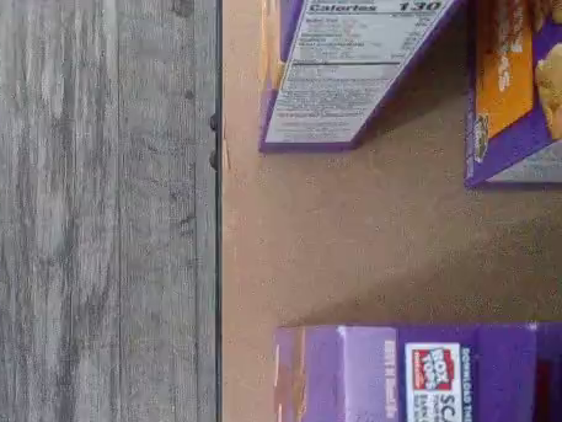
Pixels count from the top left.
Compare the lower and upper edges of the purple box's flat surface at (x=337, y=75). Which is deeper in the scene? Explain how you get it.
Normal (right, down, forward): [0.00, 0.99, -0.16]
Result: Lower.
